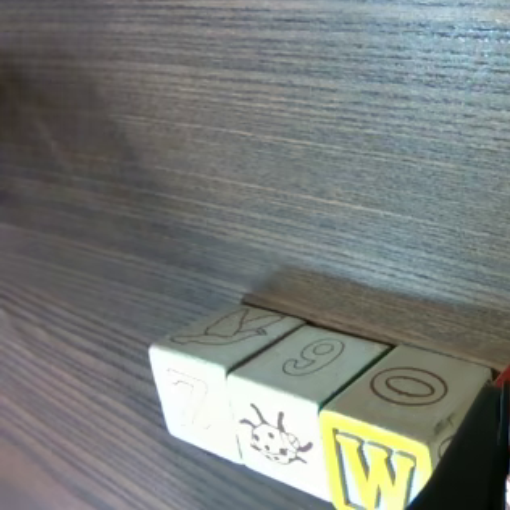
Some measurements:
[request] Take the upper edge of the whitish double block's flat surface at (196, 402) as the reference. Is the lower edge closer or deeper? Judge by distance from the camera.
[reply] Deeper.
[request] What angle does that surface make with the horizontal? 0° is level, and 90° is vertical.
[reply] 1°.
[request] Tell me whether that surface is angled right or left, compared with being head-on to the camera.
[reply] Left.
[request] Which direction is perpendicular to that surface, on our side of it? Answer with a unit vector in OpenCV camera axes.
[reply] [-0.74, 0.31, -0.60]
